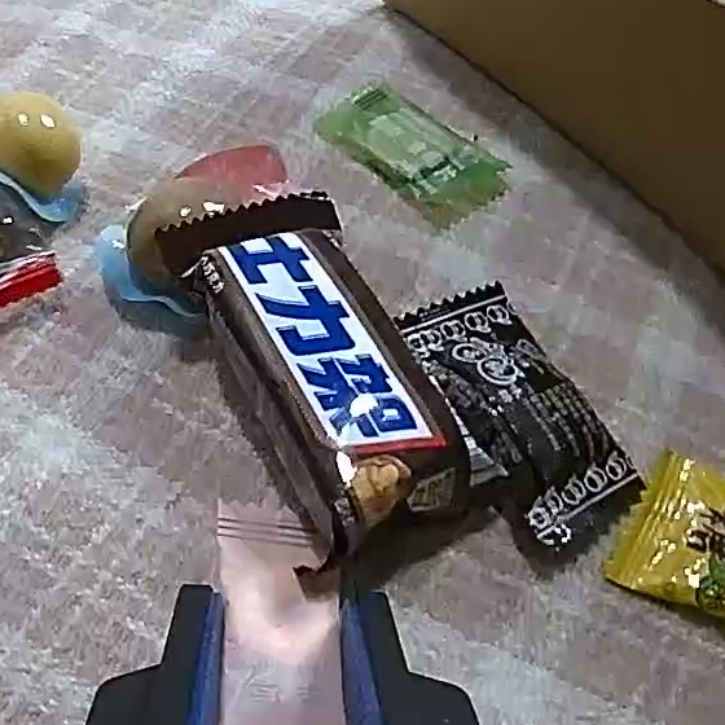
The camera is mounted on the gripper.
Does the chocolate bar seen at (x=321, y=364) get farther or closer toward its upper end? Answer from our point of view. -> Farther
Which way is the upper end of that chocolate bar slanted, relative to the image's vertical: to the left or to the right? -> To the left
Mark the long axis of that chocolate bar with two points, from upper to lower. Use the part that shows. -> (x=230, y=189) and (x=410, y=539)
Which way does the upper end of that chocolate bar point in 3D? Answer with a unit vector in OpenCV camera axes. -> x=-0.41, y=-0.75, z=0.52
